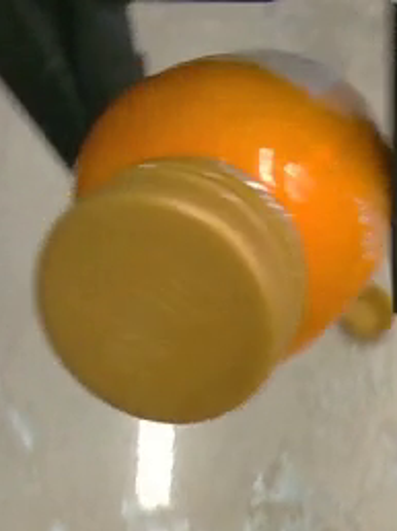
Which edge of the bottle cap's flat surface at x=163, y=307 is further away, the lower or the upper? lower
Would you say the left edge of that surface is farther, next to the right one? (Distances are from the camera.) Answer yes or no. yes
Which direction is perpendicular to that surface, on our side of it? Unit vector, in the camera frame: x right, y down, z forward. [-0.24, 0.25, -0.94]
